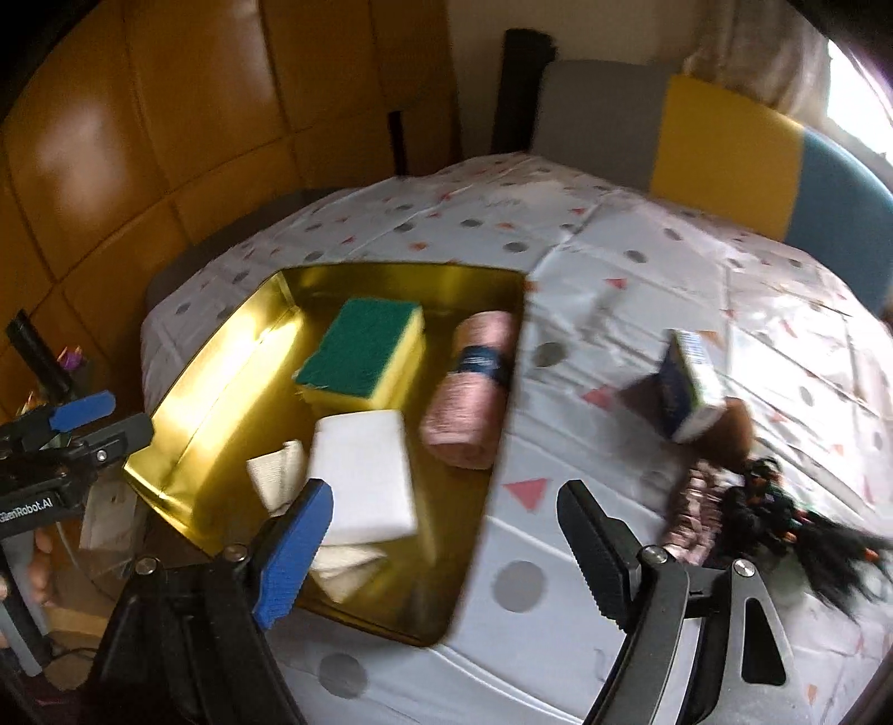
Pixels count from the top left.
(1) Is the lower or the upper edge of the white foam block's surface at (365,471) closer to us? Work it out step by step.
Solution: Normal (right, down, forward): [0.05, -0.86, -0.51]
Result: The lower edge.
